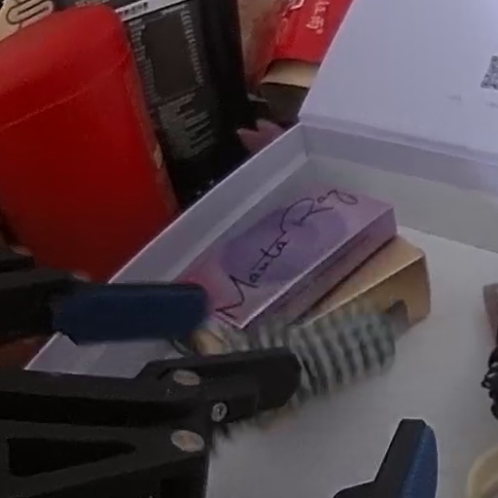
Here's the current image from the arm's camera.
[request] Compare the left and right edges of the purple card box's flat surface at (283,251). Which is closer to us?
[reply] The right edge
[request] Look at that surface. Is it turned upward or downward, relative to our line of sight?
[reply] Upward
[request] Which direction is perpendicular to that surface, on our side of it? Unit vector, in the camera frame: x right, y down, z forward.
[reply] x=-0.30, y=-0.78, z=-0.56
